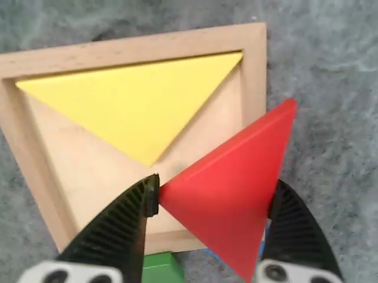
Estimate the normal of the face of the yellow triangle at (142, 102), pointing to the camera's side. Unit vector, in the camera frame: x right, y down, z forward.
[0.09, 0.42, -0.90]

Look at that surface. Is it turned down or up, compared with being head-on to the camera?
down

